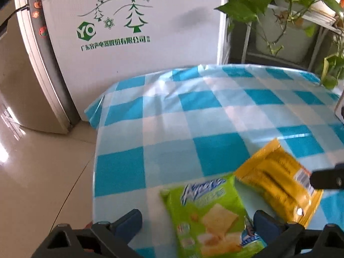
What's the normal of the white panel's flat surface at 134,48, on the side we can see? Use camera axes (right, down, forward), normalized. [-0.33, 0.66, -0.67]
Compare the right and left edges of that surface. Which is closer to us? right
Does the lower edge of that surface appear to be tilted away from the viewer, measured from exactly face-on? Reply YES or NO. YES
